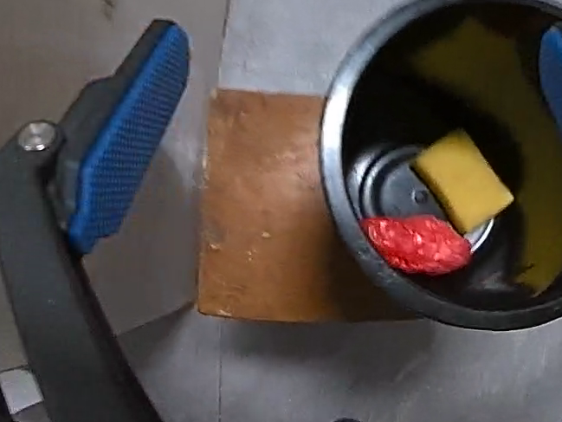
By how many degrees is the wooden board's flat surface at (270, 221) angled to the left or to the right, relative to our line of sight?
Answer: Right by 1°
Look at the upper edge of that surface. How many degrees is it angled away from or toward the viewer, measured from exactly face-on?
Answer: Away by 3°
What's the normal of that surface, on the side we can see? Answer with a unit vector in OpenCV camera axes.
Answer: [0.03, -0.07, -1.00]
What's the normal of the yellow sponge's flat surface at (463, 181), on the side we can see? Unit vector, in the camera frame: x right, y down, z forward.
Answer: [-0.11, -0.04, -0.99]
